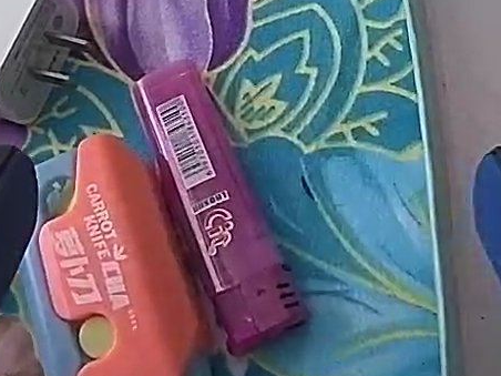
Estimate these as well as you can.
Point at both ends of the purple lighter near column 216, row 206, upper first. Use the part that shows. column 163, row 67 and column 272, row 343
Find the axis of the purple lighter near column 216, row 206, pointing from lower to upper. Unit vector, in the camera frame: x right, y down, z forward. (-0.36, -0.84, 0.41)
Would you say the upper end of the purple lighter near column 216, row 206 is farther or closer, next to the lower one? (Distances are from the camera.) farther
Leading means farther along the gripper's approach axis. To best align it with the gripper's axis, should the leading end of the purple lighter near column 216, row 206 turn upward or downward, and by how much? turn it downward by 31 degrees
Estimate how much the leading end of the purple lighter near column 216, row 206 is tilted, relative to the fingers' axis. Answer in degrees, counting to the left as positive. 24
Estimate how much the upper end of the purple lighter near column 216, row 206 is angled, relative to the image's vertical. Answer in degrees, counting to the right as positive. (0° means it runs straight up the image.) -22
